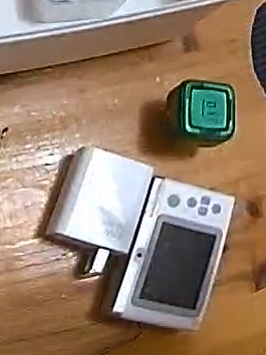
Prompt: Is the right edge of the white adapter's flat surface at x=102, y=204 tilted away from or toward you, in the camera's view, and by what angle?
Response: 19° away

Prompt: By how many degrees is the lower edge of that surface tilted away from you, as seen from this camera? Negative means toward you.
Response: -6

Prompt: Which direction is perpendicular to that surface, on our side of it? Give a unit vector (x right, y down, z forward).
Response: [0.36, -0.14, -0.92]

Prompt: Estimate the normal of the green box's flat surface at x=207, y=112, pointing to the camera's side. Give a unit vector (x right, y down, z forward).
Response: [0.35, -0.12, -0.93]

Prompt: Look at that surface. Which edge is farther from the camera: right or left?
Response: right

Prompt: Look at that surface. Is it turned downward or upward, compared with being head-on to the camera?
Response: up

